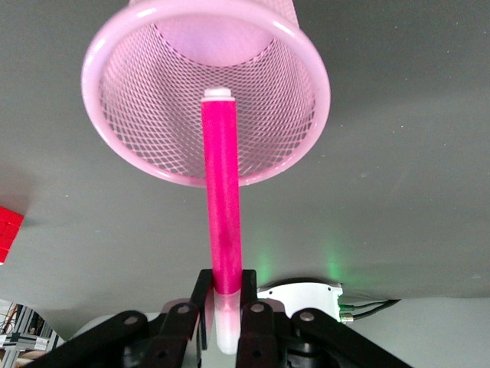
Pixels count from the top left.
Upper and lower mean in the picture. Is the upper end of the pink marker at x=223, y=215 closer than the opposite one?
yes

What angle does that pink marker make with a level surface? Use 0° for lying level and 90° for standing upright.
36 degrees

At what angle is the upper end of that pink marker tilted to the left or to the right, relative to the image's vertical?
3 degrees left

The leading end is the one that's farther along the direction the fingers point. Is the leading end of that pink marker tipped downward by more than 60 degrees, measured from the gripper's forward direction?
yes

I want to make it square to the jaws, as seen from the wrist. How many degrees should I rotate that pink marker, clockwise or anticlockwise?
0 degrees

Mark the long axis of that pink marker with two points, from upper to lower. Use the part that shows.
x=218, y=87 and x=229, y=354

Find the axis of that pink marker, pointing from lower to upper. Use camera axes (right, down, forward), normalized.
[-0.02, -0.94, -0.33]

